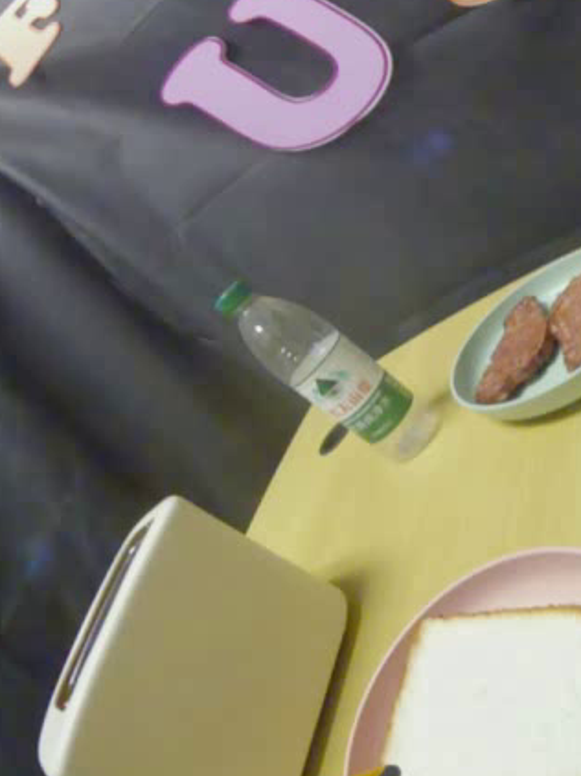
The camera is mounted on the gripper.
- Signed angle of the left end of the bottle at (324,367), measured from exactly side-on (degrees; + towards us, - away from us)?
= 6
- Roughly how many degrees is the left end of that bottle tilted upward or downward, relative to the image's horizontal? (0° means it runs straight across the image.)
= 37° up.
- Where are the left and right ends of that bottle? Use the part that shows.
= (223,291) and (426,444)
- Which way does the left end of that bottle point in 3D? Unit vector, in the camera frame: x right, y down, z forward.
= x=-0.77, y=-0.63, z=-0.09
